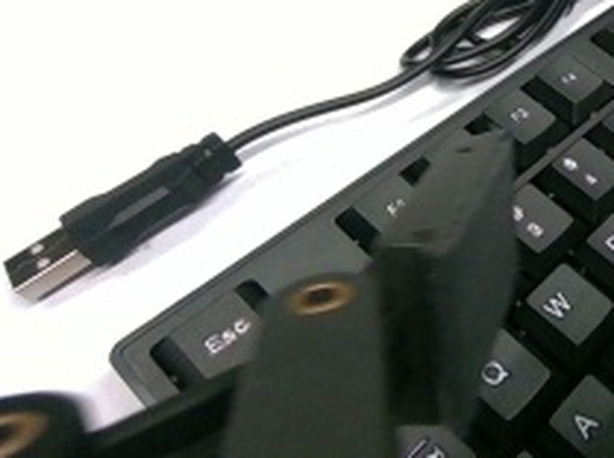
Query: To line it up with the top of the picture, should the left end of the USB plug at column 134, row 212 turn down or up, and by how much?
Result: Turn it up by 33°
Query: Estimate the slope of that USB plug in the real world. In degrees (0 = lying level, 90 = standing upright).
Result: 7°
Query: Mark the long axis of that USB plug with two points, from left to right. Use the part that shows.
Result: column 14, row 287 and column 231, row 149
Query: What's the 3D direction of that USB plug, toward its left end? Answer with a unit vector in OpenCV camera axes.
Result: [-0.77, 0.63, -0.08]
